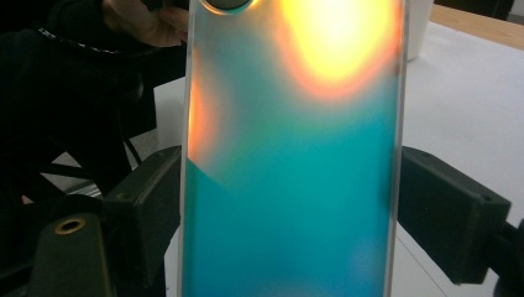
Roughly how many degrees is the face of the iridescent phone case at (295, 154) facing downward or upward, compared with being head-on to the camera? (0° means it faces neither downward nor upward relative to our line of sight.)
5° down.

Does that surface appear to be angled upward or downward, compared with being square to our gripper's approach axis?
Up.

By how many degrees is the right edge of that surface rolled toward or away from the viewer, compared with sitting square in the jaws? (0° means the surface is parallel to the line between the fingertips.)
1° toward.

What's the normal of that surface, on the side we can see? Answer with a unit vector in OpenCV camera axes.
x=-0.01, y=0.06, z=-1.00

